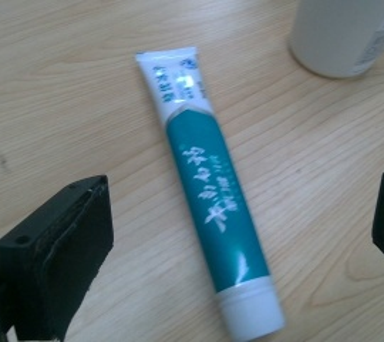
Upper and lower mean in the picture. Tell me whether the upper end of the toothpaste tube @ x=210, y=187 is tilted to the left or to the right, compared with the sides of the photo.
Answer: Left.
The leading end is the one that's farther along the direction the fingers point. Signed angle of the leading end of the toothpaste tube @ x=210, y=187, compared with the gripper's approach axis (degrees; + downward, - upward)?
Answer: -44
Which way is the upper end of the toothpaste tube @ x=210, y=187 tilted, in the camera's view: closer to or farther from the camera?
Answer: Farther.
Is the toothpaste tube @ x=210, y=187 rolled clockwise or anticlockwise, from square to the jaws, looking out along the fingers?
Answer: Anticlockwise.
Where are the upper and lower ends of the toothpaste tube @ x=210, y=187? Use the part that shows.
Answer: x=163, y=45 and x=259, y=336
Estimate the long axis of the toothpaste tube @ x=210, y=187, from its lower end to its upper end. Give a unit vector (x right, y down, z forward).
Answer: [-0.26, -0.84, 0.47]
